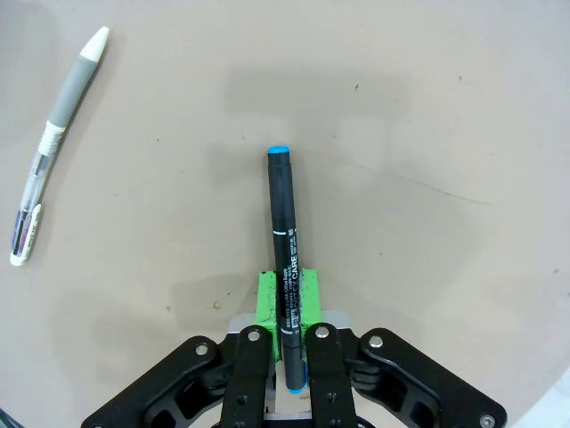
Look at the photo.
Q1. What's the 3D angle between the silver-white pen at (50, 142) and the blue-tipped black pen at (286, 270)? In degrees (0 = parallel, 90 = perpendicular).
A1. 39 deg

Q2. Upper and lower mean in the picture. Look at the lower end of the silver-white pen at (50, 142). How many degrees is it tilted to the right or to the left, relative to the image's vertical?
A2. 21 deg left

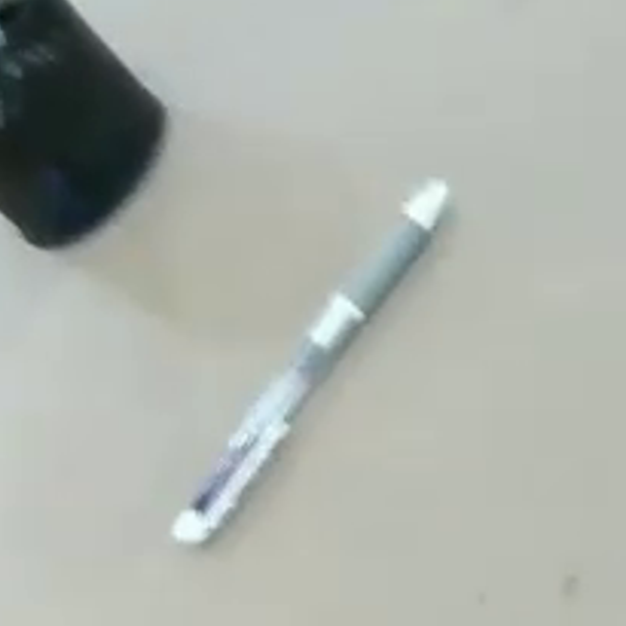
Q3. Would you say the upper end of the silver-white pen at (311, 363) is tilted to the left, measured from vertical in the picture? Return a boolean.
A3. false

